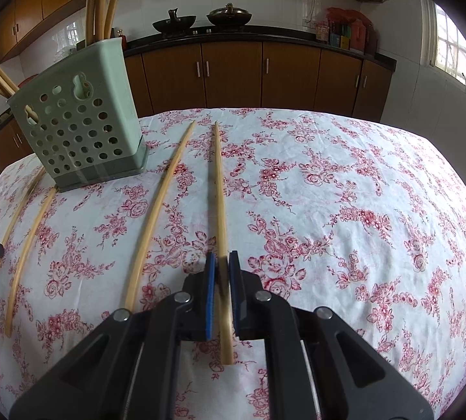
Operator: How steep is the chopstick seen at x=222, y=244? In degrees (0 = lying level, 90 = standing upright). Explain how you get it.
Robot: Ends: lower x=227, y=364; upper x=216, y=121
Axis, upper to lower (right, down, forward): (0.07, 0.76, -0.65)
Up: (0.00, -0.64, -0.77)
Result: 0 degrees.
